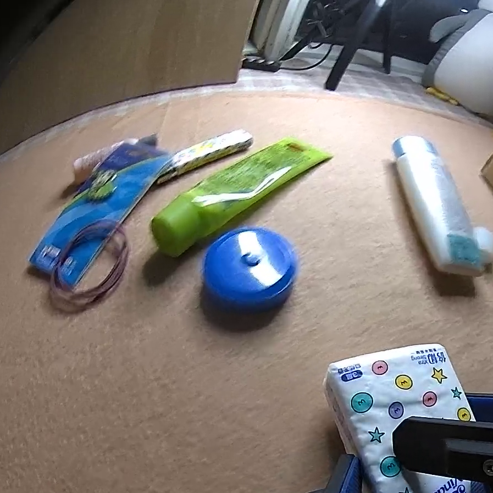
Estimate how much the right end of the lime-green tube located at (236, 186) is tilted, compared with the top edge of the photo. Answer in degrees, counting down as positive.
-32
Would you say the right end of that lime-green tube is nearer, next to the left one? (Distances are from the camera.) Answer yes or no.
no
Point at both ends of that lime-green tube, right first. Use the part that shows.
(324, 139) and (156, 245)
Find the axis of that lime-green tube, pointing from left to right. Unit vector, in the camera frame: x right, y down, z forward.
x=0.57, y=-0.50, z=0.65
